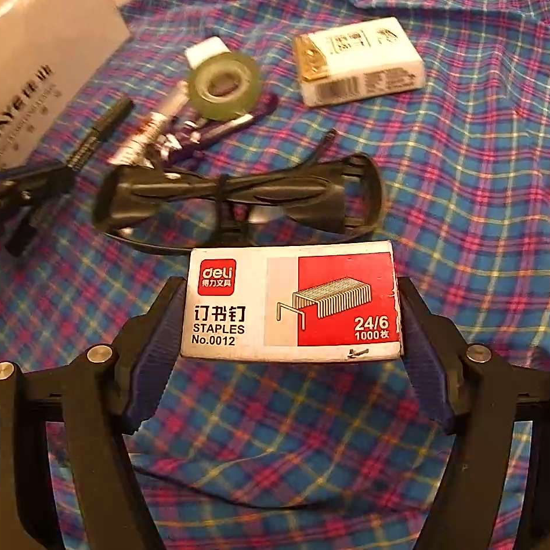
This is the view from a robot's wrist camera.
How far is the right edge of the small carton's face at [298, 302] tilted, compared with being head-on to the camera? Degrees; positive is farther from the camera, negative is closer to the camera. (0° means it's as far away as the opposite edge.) -9
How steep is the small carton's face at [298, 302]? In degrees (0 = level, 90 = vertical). 2 deg
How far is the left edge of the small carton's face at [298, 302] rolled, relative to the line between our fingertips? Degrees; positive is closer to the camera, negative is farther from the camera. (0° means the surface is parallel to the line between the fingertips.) -10
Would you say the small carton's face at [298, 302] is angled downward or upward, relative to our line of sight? up
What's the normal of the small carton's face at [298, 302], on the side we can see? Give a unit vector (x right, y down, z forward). (-0.20, -0.30, -0.93)
